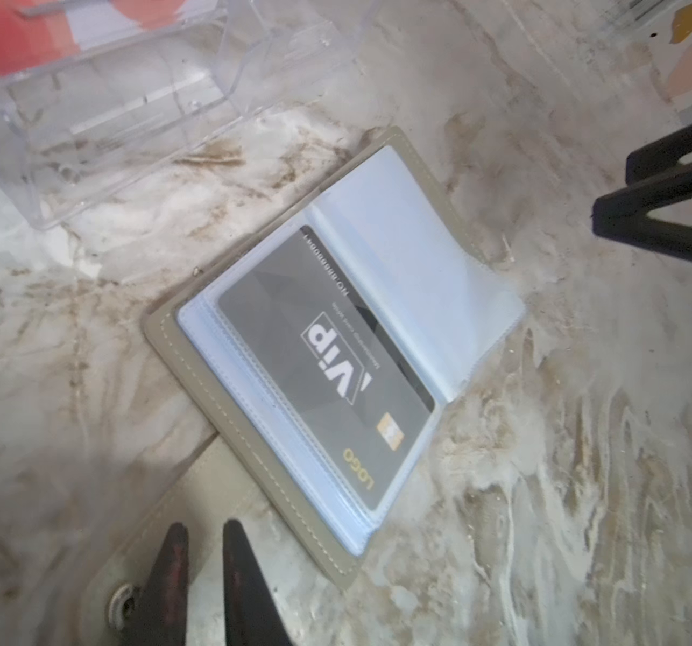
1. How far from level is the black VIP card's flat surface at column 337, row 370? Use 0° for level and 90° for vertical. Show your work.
Normal (right, down, forward): x=0.68, y=-0.28, z=-0.68
Up: x=0.68, y=-0.28, z=-0.68
Result: 0°
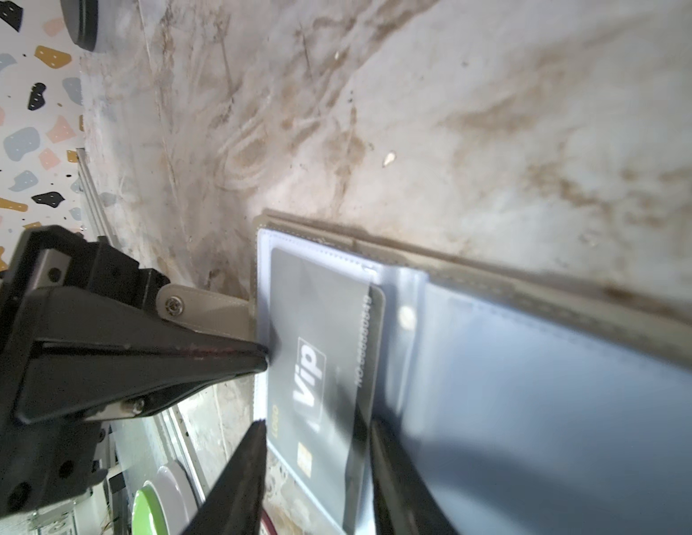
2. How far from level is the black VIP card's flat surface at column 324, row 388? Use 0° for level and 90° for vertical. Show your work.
Normal (right, down, forward): x=-0.63, y=0.12, z=-0.77
Up: x=-0.66, y=0.14, z=-0.74
Result: 3°
